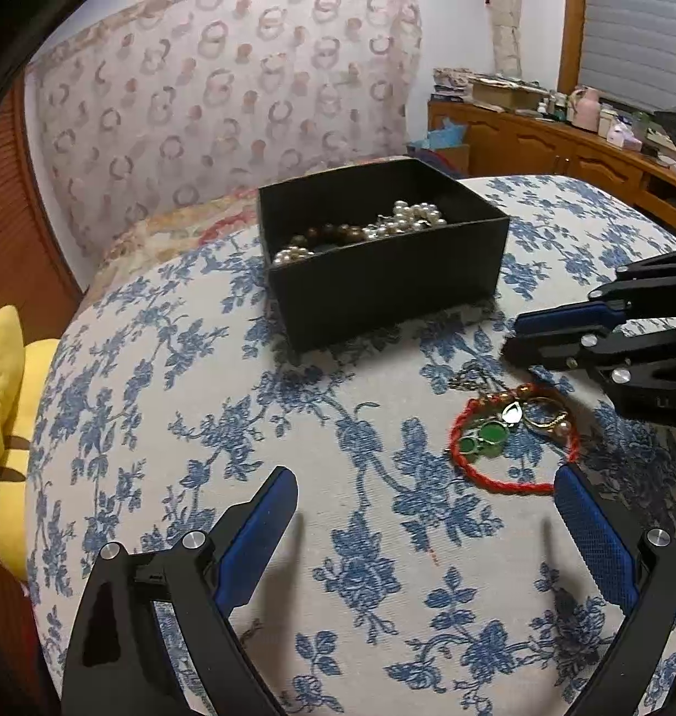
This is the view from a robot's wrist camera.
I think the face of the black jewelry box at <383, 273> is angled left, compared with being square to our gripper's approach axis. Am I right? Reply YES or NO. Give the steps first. Normal (right, down, forward): (0.28, 0.70, -0.66)
Fingers: (0.24, -0.22, 0.95)
Result: NO
